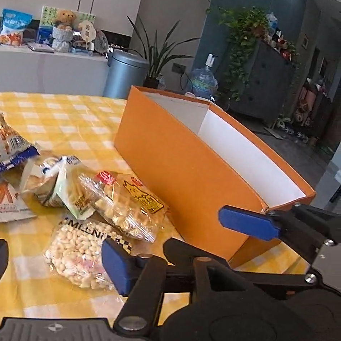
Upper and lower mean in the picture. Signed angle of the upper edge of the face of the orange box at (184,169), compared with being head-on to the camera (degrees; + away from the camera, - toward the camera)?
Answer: -3
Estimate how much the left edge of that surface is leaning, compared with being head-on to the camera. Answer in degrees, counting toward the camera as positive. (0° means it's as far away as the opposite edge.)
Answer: -44
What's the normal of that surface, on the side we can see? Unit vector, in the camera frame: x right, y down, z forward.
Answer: x=-0.73, y=0.04, z=-0.69
